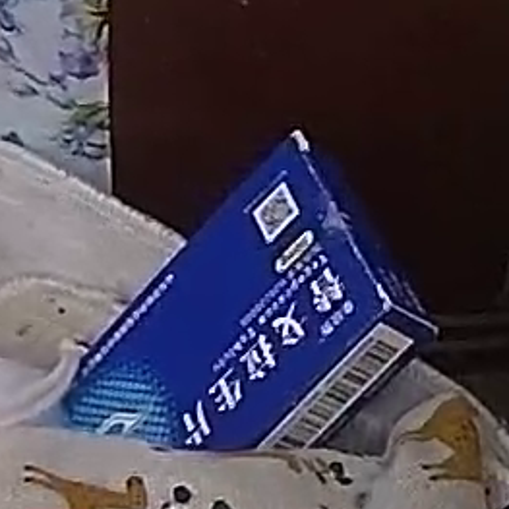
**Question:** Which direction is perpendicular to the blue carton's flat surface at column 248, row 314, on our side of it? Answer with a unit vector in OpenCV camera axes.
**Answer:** x=-0.63, y=-0.36, z=-0.69

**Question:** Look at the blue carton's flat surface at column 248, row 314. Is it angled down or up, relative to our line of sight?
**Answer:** Up.

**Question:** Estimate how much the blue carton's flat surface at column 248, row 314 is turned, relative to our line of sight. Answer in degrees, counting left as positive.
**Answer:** 43

